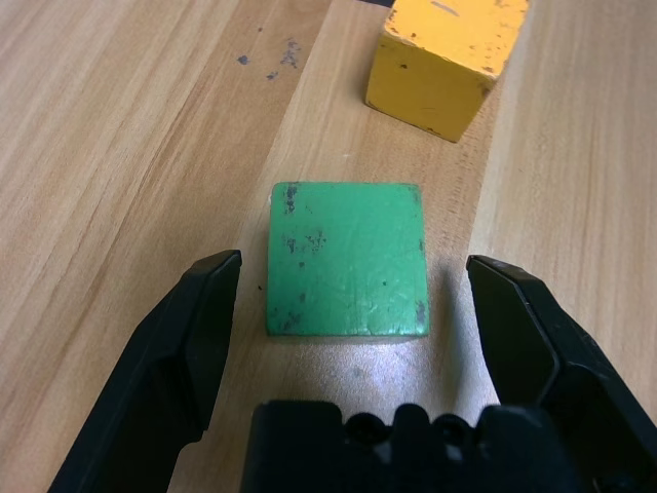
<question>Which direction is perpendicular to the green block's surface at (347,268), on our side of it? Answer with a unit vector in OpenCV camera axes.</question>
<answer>[-0.01, -0.27, -0.96]</answer>
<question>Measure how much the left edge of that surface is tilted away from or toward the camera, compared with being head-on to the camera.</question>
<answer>toward the camera by 2°</answer>
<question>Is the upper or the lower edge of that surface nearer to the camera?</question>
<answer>the lower edge</answer>
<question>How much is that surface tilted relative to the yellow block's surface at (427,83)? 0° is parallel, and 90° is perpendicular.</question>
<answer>88°</answer>
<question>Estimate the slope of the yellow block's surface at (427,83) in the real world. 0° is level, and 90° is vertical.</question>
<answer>89°</answer>
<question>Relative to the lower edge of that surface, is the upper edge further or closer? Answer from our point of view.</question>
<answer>closer</answer>
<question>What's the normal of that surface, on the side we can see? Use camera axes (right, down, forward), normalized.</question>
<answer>[-0.43, 0.86, -0.28]</answer>
